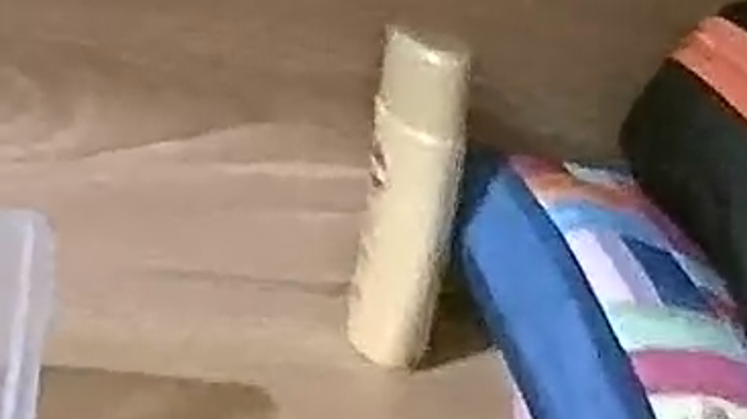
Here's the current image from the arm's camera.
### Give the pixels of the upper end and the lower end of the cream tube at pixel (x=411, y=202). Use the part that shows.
(x=430, y=34) and (x=383, y=368)

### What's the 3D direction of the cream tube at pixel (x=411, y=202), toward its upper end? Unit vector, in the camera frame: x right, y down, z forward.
x=0.16, y=-0.90, z=-0.40

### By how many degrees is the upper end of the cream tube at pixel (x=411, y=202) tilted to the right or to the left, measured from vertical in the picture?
to the right by 8 deg

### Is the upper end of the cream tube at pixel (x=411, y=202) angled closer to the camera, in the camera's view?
yes

